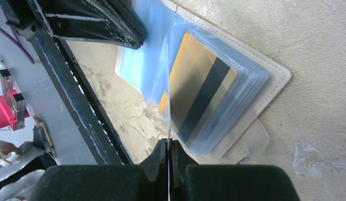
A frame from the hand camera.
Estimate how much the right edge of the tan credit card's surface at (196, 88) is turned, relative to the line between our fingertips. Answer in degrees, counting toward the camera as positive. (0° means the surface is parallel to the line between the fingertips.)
45
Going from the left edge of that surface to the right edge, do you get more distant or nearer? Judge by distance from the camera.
nearer
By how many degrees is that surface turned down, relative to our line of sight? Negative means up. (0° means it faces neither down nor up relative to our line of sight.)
16
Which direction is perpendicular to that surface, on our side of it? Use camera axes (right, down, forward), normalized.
(-0.70, 0.27, -0.66)
